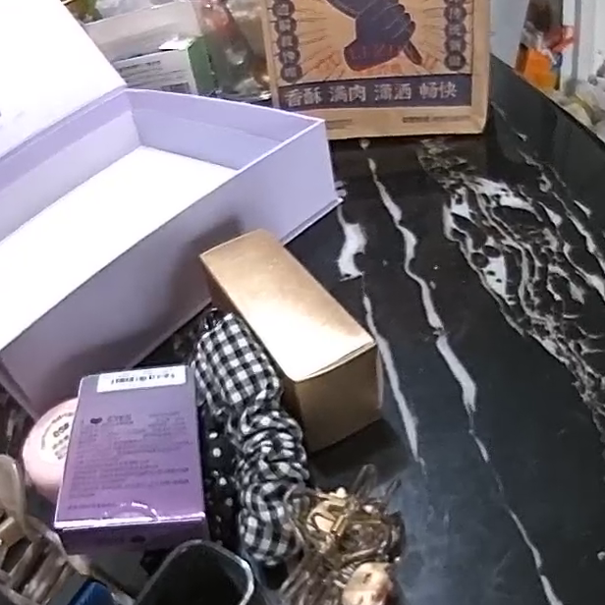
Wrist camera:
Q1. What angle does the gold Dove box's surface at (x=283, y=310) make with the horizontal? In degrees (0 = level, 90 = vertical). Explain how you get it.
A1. Normal (right, down, forward): [-0.15, -0.75, -0.64]
Up: [-0.17, -0.74, -0.65]
Result: 1°

